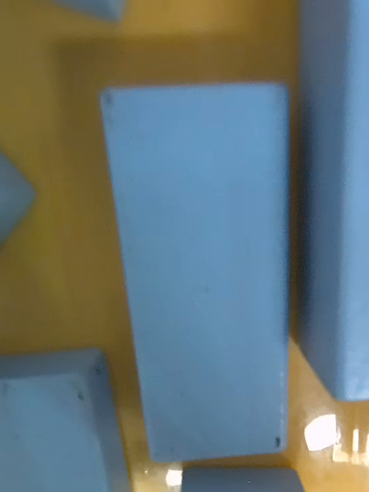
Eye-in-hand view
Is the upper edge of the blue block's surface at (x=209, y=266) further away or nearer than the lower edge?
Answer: Nearer
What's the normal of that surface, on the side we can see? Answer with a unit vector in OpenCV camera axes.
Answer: [-0.04, 0.14, -0.99]
